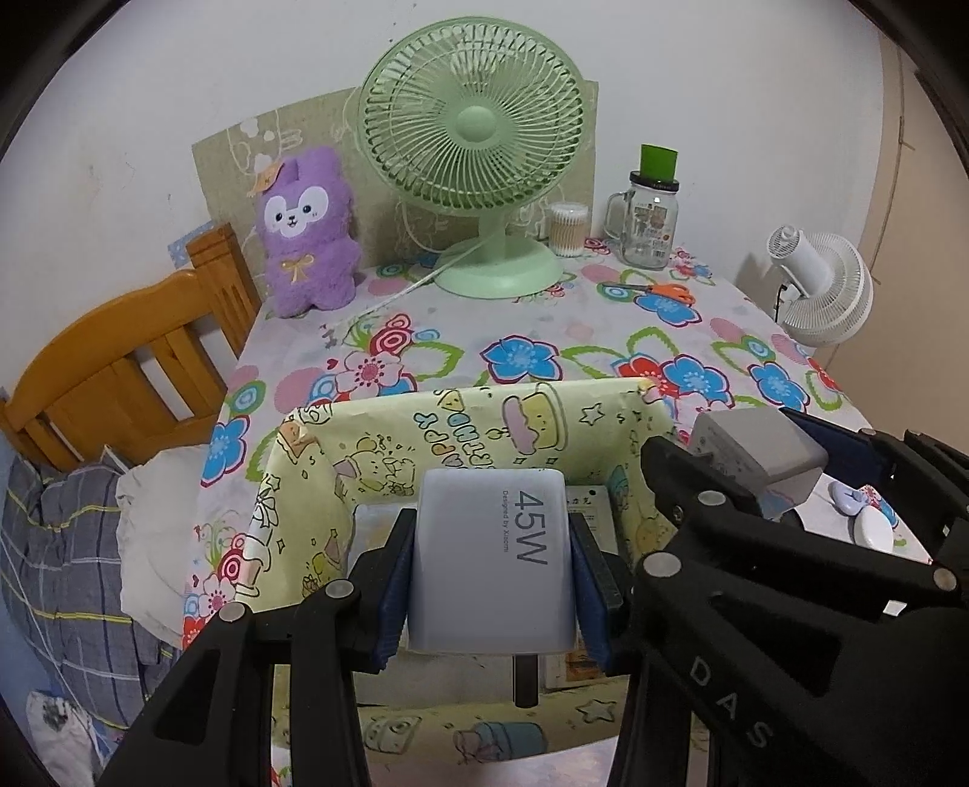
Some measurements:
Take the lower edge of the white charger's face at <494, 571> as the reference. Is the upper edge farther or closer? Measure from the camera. Farther
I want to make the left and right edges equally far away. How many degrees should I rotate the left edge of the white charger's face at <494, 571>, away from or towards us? 0°
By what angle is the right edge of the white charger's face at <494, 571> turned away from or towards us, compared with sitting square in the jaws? Towards by 2°
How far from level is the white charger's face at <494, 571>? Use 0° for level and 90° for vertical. 5°
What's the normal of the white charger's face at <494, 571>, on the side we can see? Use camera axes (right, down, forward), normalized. [-0.03, -0.65, -0.76]
